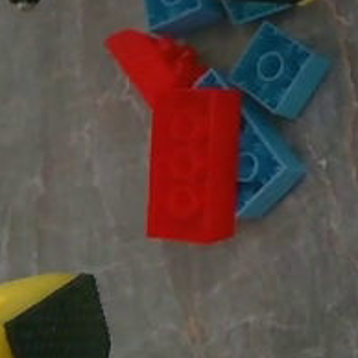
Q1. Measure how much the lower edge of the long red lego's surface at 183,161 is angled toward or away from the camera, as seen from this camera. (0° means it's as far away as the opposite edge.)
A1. away by 1°

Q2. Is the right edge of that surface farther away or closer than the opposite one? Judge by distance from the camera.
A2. closer

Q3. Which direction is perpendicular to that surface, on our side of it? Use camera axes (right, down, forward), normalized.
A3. (-0.57, 0.03, -0.82)

